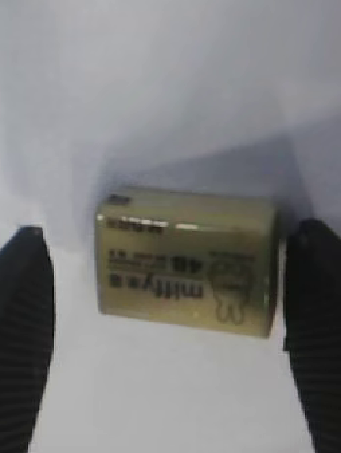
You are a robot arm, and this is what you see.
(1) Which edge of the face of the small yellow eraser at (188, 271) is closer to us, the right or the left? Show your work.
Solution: Normal (right, down, forward): (-0.28, 0.36, -0.89)
Result: right
